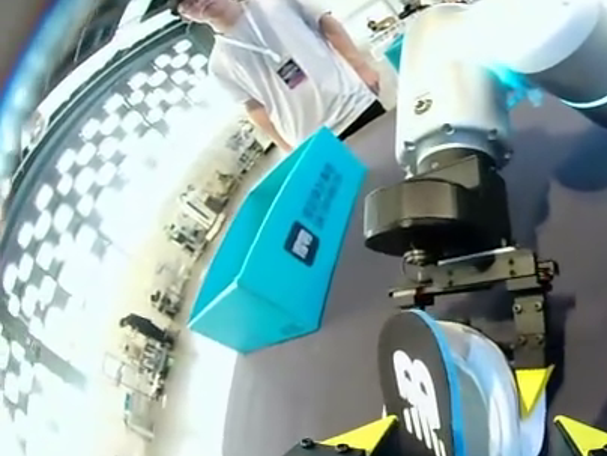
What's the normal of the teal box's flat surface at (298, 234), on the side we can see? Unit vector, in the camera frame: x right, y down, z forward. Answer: x=0.57, y=-0.36, z=-0.73
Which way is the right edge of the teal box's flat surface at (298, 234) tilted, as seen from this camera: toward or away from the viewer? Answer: away from the viewer
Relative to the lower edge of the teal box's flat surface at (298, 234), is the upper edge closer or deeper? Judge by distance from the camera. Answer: deeper
